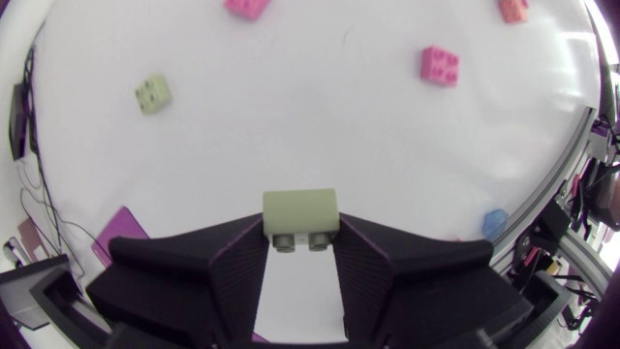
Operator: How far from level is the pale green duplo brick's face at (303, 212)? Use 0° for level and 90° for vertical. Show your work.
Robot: Normal (right, down, forward): (0.06, -0.20, -0.98)
Up: (-0.02, 0.34, -0.94)
Result: 31°
